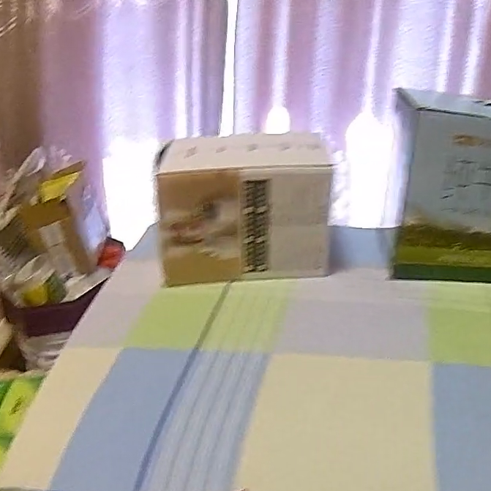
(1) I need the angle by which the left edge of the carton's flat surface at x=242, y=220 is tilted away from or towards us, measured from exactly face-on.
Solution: 1° towards us
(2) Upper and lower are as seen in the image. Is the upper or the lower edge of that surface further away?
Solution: the lower edge
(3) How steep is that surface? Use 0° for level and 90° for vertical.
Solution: 89°
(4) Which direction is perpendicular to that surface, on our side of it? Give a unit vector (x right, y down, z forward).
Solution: (0.02, 0.44, -0.90)
